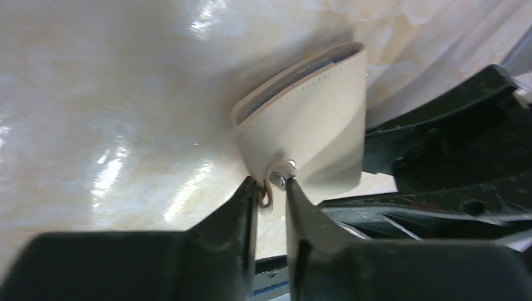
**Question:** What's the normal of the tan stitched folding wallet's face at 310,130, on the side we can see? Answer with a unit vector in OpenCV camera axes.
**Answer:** (0.43, 0.58, -0.70)

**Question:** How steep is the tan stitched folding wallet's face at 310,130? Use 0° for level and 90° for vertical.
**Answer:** 10 degrees

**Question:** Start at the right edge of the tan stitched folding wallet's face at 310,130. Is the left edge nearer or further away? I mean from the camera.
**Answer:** Nearer

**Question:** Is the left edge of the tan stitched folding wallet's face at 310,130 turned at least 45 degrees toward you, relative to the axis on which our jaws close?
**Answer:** Nope

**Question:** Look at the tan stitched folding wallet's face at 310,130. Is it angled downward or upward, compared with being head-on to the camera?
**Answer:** Downward

